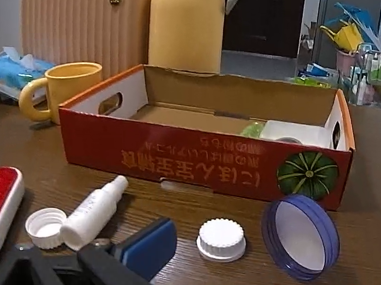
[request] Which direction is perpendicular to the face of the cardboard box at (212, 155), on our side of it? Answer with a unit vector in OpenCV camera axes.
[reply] [-0.33, 0.45, -0.83]
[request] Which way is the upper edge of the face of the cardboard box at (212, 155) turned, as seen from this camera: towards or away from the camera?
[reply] towards
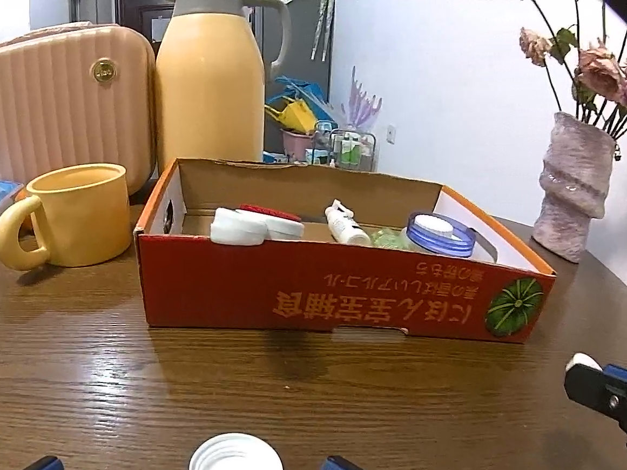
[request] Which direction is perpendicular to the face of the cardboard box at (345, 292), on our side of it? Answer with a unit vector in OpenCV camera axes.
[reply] [0.18, 0.44, -0.88]
